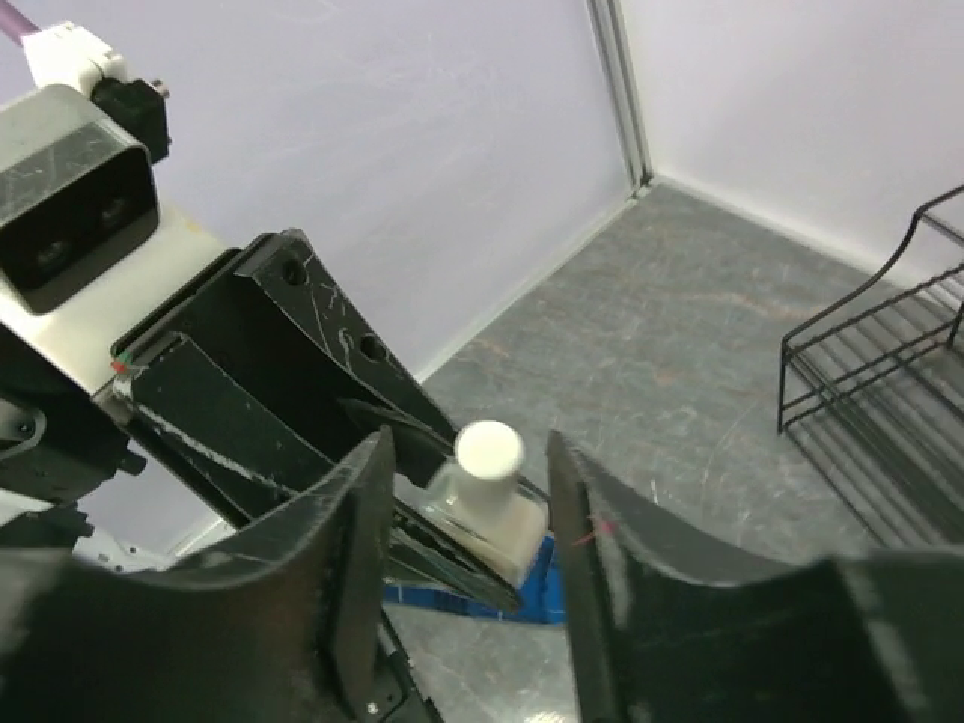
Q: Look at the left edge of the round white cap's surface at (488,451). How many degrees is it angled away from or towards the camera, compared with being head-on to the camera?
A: away from the camera by 2°
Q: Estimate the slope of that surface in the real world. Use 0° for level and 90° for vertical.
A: 21°
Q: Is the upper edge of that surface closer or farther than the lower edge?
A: farther
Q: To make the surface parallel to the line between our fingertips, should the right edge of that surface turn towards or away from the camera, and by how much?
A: turn it away from the camera by 3°
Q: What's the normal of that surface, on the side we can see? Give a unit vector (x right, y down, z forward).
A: [-0.04, -0.47, -0.88]
